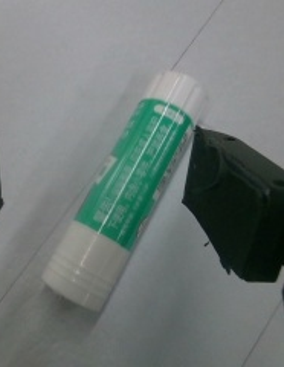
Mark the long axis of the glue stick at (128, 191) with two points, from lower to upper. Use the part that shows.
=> (74, 303) and (183, 74)
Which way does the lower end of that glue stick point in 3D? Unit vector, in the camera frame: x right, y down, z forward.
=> [-0.41, 0.88, -0.24]
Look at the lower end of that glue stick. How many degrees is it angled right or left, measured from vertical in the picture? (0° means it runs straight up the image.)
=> left by 25°
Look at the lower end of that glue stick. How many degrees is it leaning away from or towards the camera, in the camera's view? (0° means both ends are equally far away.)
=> towards by 13°
